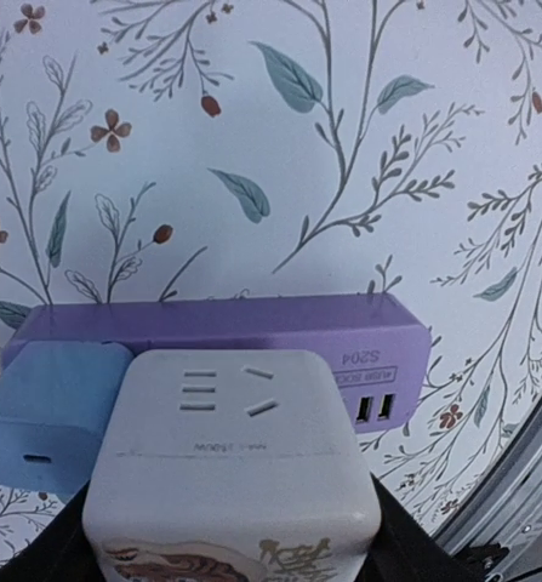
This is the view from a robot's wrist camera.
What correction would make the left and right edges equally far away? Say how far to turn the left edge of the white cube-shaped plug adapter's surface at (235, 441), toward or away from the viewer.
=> turn it 2 degrees away from the viewer
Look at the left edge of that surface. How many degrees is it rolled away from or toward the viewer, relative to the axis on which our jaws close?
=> 1 degree toward
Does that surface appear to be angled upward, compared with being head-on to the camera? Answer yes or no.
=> yes
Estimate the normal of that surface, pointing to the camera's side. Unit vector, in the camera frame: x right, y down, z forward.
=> (0.05, -0.91, -0.40)
